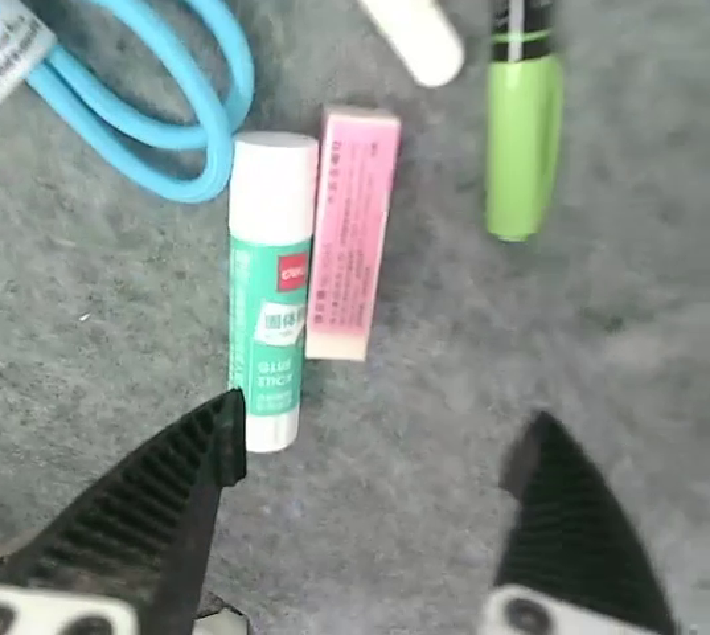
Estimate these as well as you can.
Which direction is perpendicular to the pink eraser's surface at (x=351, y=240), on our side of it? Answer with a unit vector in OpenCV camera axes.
x=0.10, y=0.41, z=-0.91

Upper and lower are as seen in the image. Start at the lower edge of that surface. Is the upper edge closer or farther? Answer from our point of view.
closer

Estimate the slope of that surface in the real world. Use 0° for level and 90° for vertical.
4°

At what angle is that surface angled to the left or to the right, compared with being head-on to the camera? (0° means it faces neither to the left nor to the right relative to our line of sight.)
6° to the right

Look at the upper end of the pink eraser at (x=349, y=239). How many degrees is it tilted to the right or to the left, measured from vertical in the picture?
7° to the right

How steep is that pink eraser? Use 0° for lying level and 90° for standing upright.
2°

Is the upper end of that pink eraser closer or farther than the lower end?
closer

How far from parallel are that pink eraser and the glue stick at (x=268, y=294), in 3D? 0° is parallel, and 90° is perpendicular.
3°

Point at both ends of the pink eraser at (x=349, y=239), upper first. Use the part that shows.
(x=365, y=108) and (x=333, y=362)

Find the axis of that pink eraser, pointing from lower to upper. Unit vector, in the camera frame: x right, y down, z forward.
x=0.12, y=-0.91, z=-0.39

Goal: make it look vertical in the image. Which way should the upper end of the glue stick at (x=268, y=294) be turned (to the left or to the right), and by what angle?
turn it 2° to the left

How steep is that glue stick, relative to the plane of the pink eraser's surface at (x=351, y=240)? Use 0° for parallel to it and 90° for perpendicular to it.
2°

